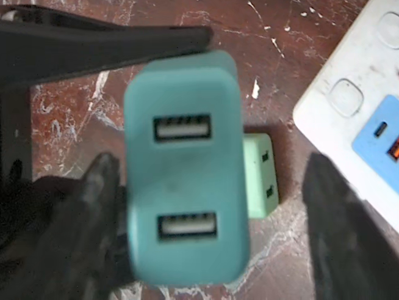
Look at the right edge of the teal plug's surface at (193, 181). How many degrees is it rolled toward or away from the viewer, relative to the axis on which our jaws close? 2° toward
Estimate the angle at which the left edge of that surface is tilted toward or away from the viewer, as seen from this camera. 3° away
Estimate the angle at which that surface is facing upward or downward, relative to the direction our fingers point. 35° up
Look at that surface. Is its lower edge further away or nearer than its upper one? Further away
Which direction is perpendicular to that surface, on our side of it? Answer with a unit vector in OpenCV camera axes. [-0.03, 0.30, -0.95]
